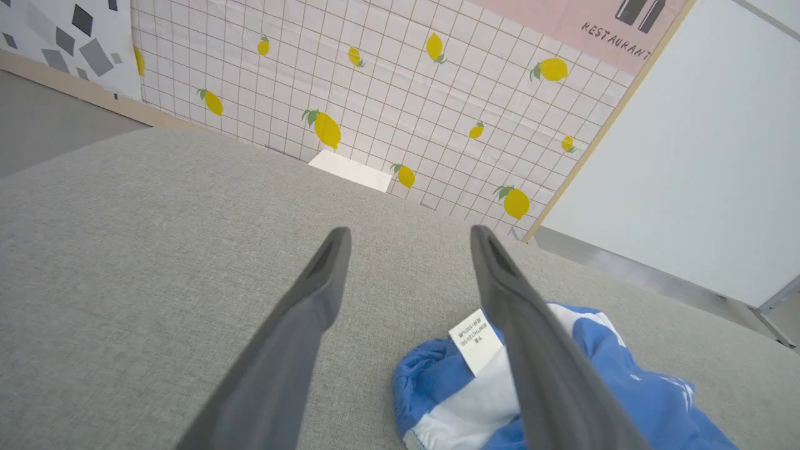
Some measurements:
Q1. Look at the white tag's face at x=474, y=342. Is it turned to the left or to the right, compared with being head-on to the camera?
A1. to the right

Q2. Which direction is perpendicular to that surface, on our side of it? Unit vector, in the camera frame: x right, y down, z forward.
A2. (0.27, -0.39, -0.88)

